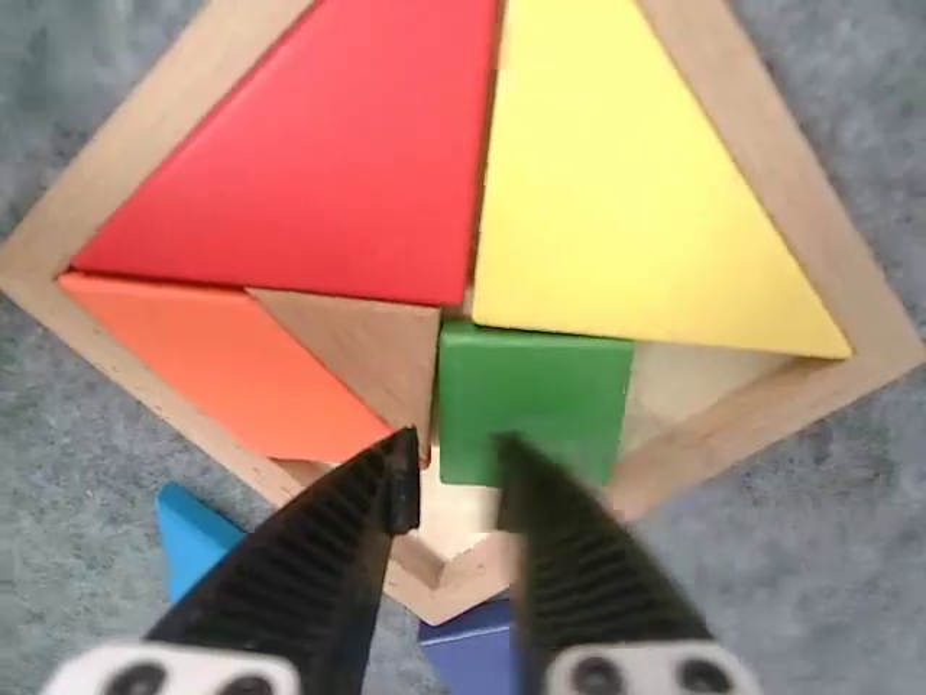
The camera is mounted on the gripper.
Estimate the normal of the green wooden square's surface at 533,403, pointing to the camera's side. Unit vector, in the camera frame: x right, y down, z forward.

(0.02, 0.50, -0.86)

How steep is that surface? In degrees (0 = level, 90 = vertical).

3 degrees.

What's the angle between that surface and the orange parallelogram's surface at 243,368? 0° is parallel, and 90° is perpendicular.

5 degrees.

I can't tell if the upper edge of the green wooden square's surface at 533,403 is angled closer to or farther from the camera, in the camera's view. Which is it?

Closer.

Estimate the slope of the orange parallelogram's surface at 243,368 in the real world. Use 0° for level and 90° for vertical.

5 degrees.

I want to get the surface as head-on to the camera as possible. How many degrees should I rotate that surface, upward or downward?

Turn it 37 degrees up.

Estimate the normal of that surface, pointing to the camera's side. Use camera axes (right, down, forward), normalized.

(-0.05, 0.55, -0.83)

